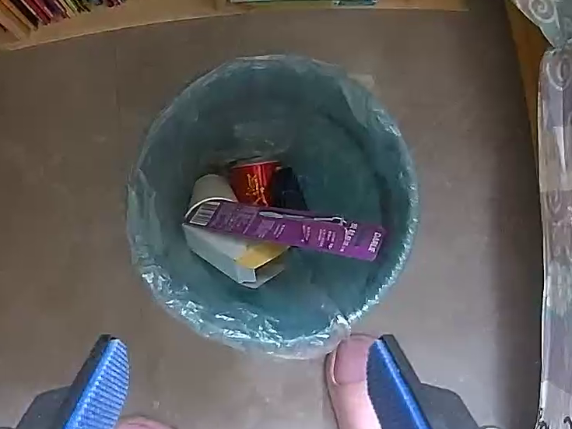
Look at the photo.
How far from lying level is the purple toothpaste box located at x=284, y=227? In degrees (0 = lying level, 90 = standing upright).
40 deg.

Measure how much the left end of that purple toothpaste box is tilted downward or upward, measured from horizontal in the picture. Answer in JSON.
{"direction": "up", "degrees": 10}

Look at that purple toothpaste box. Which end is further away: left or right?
The left end.

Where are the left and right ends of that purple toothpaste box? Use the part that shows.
x=186, y=209 and x=383, y=245

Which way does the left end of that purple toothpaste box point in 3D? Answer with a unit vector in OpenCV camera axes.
(-0.84, -0.14, 0.53)

